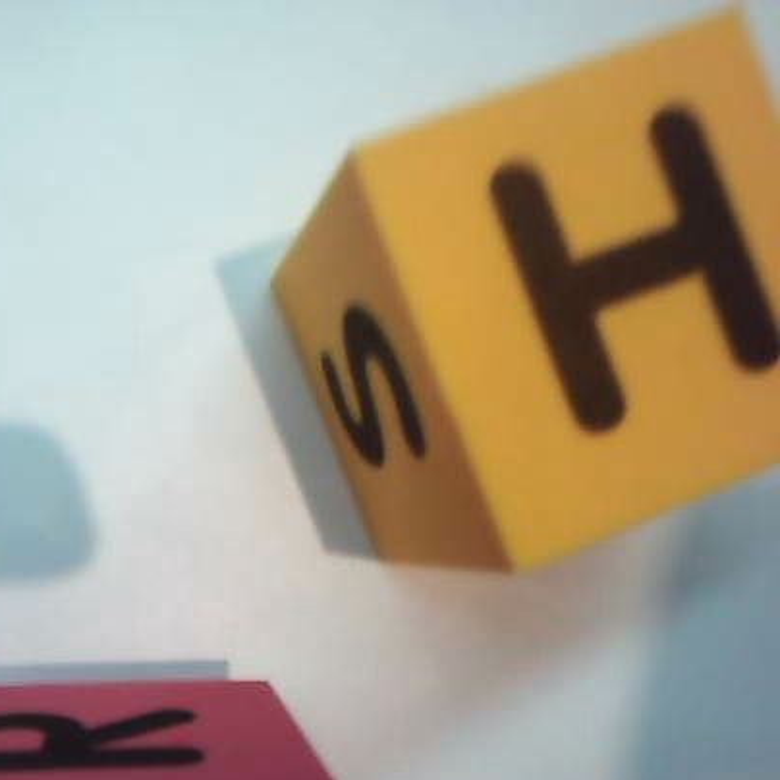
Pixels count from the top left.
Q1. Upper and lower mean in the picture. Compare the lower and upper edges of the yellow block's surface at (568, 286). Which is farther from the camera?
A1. The upper edge

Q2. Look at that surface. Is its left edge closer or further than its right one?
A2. Closer

